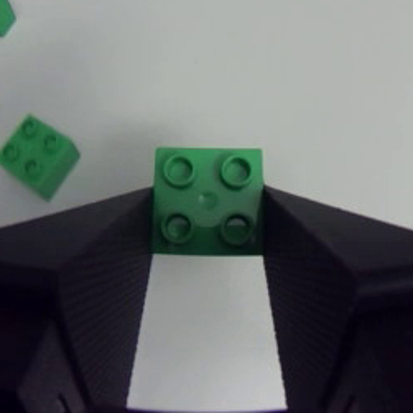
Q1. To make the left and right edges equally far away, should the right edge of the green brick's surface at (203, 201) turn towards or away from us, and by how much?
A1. turn it away from us by 3 deg

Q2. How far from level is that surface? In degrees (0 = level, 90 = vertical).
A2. 14 deg

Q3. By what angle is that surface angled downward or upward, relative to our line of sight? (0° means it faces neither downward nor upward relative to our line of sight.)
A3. upward by 4 deg

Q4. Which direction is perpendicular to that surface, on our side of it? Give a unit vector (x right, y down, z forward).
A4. x=-0.05, y=-0.06, z=-1.00

